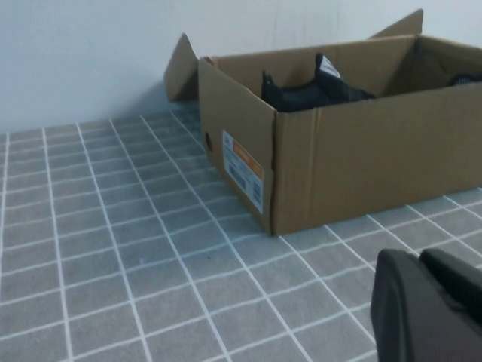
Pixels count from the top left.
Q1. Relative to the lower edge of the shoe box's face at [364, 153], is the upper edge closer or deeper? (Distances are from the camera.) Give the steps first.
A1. Normal (right, down, forward): [0.37, 0.47, -0.80]
Result: Closer

